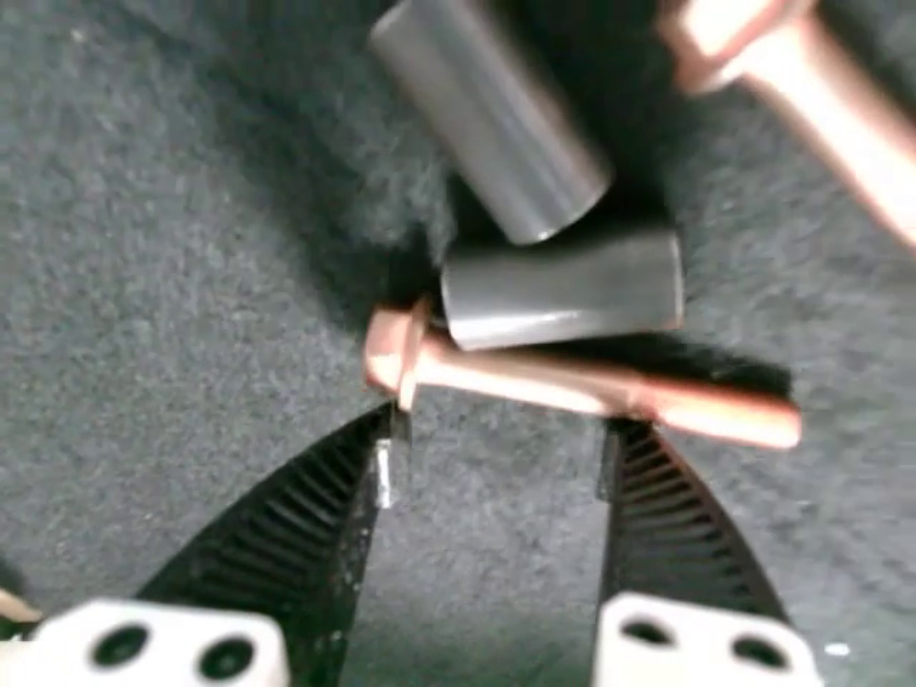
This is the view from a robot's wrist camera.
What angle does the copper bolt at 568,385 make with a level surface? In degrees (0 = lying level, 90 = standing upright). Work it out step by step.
Ends: right 802,426; left 363,349
Axis, left to right (right, down, forward): [0.98, 0.17, -0.03]
Up: [-0.17, 0.55, -0.82]
Result: 3 degrees.
